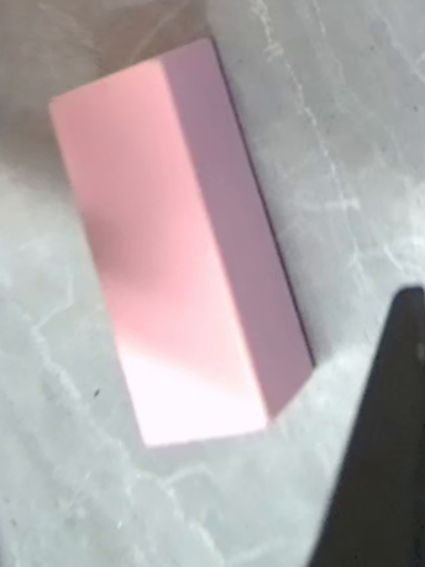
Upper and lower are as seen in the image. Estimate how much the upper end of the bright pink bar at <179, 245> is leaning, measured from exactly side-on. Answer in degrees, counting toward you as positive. 12
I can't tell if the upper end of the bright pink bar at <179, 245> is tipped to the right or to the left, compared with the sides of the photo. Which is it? To the left
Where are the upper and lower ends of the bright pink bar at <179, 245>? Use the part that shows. <133, 65> and <232, 446>
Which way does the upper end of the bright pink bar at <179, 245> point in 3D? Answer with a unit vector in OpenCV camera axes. [-0.32, -0.91, -0.25]
